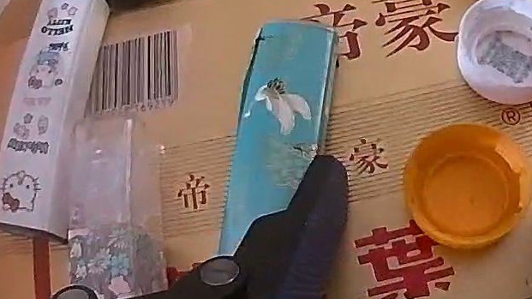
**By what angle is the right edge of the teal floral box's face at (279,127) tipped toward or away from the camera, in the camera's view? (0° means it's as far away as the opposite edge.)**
7° toward

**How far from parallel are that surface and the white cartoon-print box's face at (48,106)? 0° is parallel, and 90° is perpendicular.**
5°

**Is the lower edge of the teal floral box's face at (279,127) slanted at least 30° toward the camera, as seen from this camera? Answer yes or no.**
no

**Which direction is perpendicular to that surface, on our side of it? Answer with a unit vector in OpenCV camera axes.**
x=-0.13, y=-0.33, z=-0.93

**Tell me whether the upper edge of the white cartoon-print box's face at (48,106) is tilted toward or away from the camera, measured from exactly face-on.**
away

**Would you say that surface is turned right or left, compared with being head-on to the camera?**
left

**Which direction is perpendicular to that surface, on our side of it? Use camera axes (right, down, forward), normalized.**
x=-0.21, y=-0.33, z=-0.92

